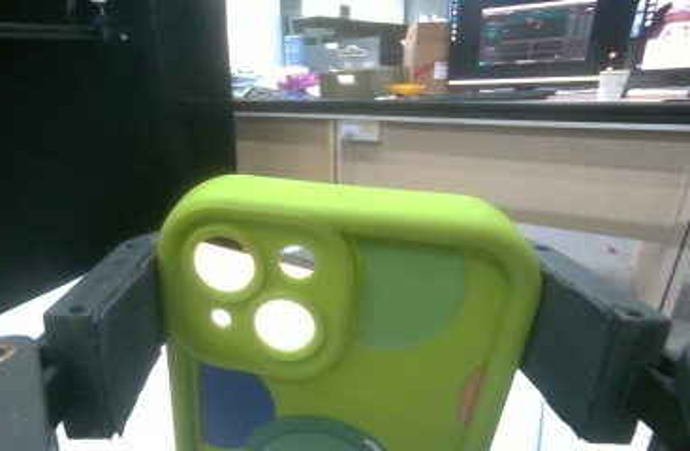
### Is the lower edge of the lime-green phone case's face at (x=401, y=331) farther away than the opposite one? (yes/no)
yes

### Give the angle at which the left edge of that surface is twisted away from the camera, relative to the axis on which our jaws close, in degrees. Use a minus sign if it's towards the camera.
7

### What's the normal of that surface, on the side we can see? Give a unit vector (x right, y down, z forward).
[0.01, 0.27, -0.96]

